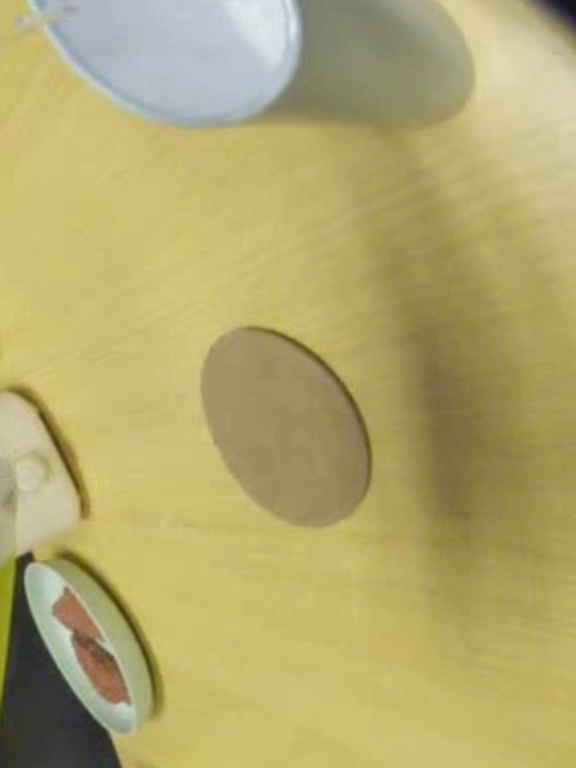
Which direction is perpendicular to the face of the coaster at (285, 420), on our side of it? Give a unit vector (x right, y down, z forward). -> (-0.70, 0.34, -0.63)
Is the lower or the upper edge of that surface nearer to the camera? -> Upper.
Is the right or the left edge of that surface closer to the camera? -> Right.
